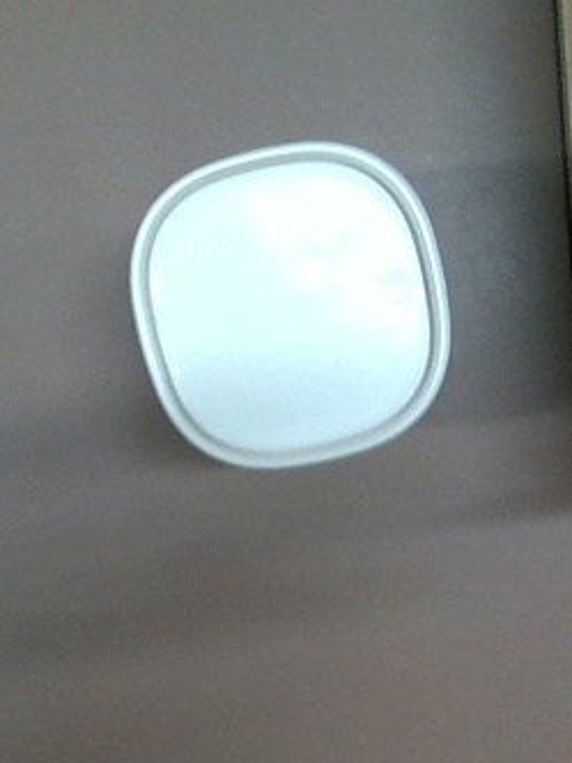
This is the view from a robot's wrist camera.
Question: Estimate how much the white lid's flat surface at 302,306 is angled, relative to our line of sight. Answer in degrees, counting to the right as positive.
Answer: 0

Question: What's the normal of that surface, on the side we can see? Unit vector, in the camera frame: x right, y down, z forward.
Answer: x=-0.02, y=0.07, z=-1.00

